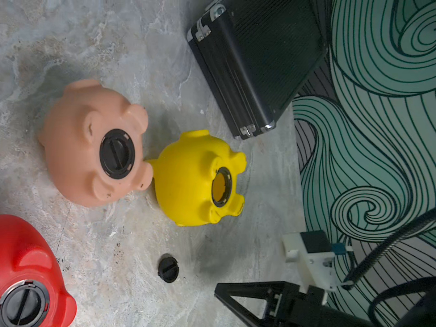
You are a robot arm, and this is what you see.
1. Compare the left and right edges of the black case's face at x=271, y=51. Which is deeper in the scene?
The right edge.
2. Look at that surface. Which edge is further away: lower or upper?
The upper edge.
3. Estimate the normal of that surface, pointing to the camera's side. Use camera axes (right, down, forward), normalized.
(0.81, -0.18, -0.56)
